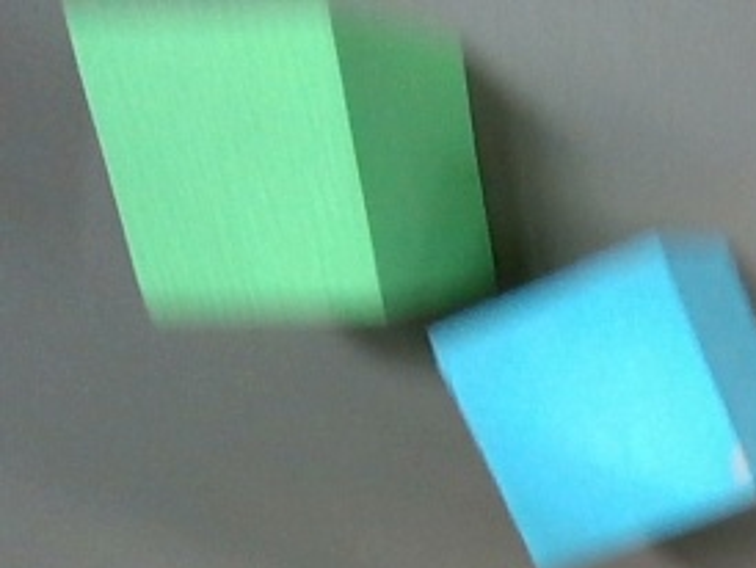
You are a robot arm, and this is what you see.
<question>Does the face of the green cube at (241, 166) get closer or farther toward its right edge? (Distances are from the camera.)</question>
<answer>Closer.</answer>
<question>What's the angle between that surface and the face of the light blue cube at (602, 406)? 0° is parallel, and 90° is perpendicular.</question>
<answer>1 degree.</answer>
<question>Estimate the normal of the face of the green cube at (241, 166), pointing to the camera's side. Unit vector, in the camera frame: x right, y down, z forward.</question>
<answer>x=-0.51, y=0.08, z=-0.86</answer>
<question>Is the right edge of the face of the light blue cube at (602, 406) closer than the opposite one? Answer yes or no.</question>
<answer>Yes.</answer>
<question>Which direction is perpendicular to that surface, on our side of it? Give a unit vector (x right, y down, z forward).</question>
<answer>x=-0.50, y=0.07, z=-0.86</answer>
